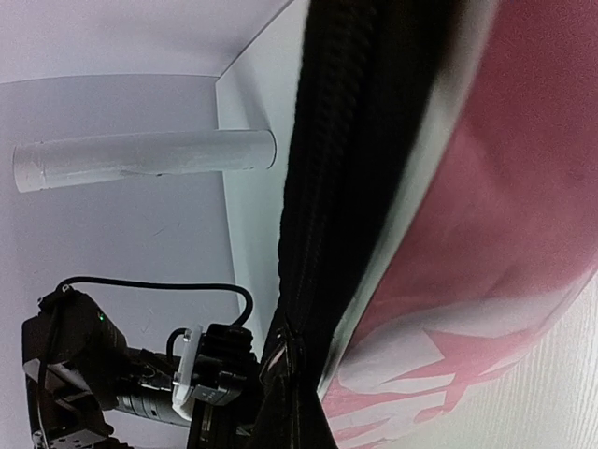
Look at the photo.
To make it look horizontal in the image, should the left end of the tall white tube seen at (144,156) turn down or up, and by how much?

turn it 4 degrees up

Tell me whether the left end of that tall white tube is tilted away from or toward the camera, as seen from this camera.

toward

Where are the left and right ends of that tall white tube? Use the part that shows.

(13,170) and (275,150)

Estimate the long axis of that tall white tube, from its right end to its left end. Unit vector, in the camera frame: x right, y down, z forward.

x=-0.81, y=0.13, z=-0.57

